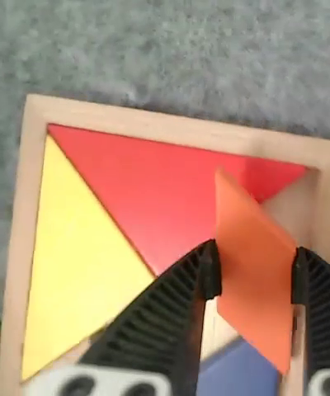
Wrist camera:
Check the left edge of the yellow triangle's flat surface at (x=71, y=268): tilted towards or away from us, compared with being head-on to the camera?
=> Away from us
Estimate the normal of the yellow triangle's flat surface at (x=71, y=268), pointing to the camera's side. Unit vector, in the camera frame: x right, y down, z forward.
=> x=-0.31, y=0.06, z=-0.95
